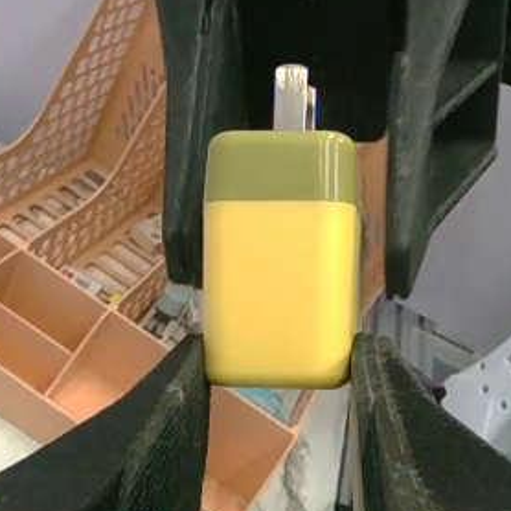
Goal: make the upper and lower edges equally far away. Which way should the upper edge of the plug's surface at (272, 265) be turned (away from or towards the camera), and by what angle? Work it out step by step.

Normal (right, down, forward): (-0.13, -0.15, -0.98)
Result: turn it towards the camera by 8°

